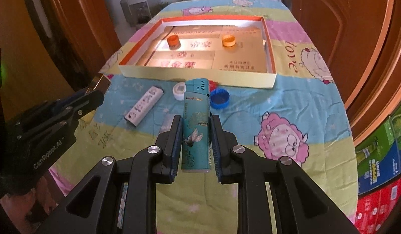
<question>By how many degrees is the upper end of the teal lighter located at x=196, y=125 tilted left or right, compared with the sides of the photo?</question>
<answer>1° right.</answer>
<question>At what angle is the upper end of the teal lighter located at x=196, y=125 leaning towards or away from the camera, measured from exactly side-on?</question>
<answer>23° away.</answer>
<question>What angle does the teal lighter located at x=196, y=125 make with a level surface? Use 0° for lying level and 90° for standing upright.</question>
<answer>8°.</answer>
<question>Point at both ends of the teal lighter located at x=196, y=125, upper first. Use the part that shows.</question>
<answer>x=197, y=78 and x=195, y=171</answer>
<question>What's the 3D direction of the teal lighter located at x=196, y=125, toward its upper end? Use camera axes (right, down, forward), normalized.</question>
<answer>[0.01, -0.92, 0.40]</answer>
